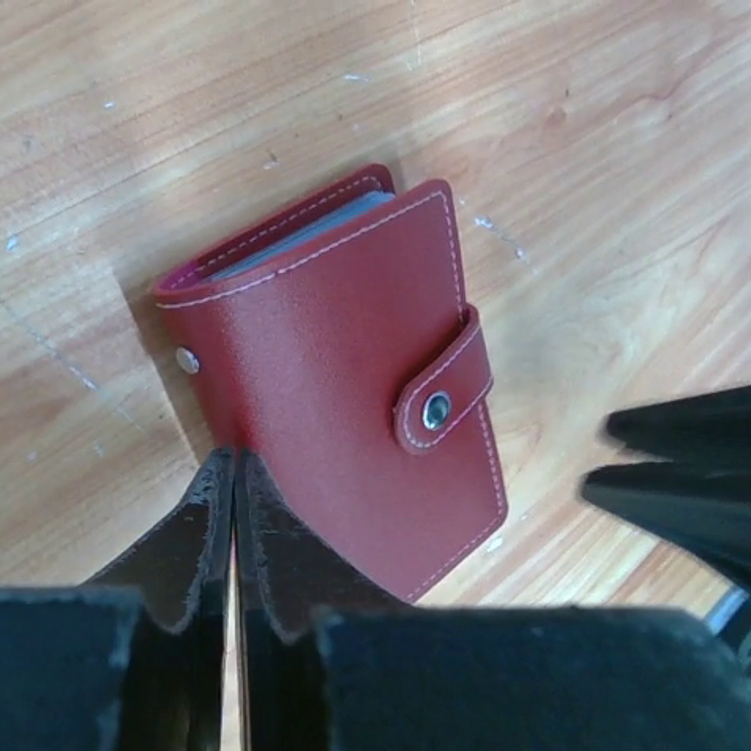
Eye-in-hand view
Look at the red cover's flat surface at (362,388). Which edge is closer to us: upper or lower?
The upper edge

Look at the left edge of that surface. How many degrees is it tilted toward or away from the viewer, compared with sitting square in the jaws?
31° toward the viewer

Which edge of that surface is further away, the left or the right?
The right edge

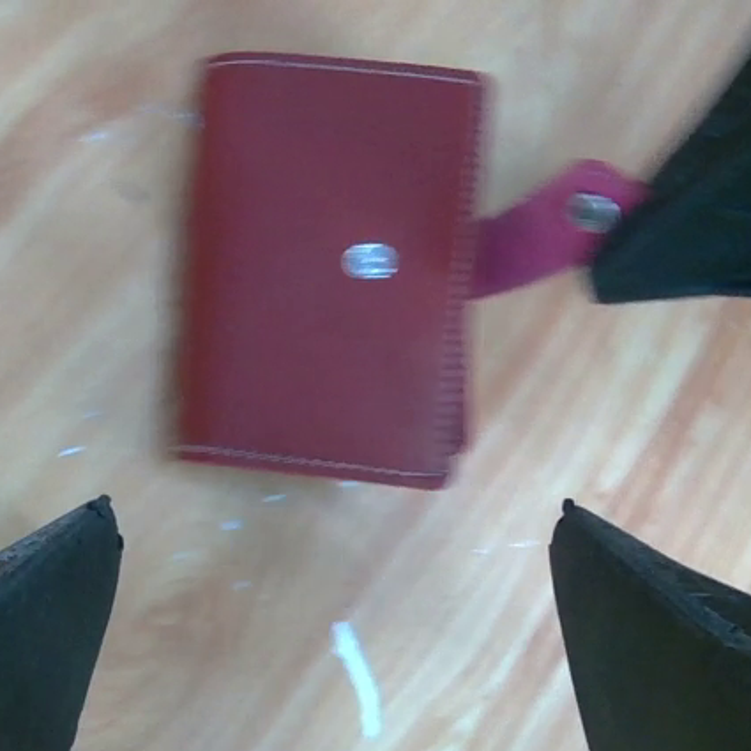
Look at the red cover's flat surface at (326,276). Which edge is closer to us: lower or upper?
The lower edge

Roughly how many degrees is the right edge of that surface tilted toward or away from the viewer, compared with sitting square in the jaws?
4° toward the viewer

